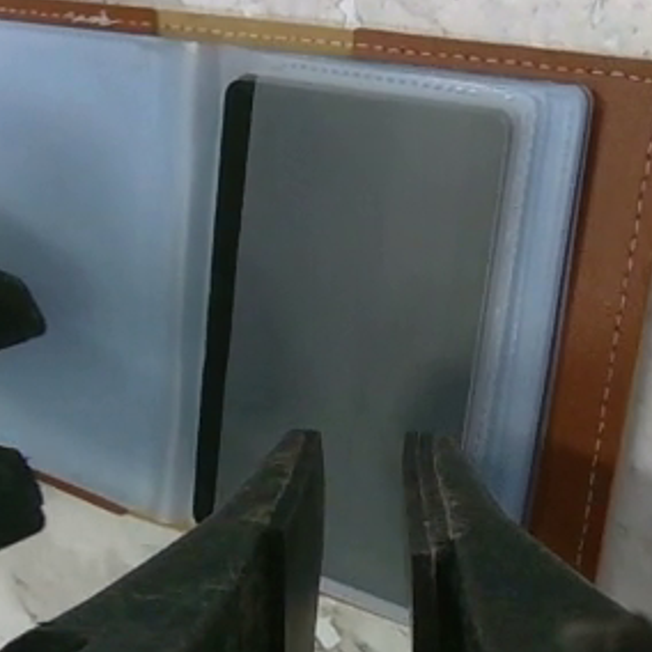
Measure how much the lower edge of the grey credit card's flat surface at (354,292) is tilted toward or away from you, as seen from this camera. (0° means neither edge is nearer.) 10° away
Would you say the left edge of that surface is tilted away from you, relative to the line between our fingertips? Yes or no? yes
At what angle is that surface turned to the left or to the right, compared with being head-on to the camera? 30° left
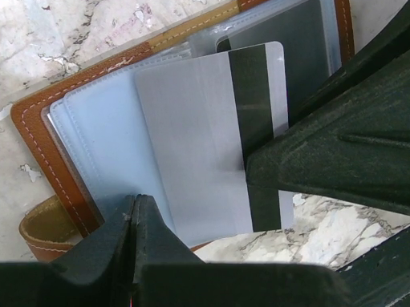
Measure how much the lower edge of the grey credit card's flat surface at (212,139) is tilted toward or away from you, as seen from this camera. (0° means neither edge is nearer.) 22° away
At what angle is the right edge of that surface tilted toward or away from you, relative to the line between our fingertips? 7° toward
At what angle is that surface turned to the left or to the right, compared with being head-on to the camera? 3° right
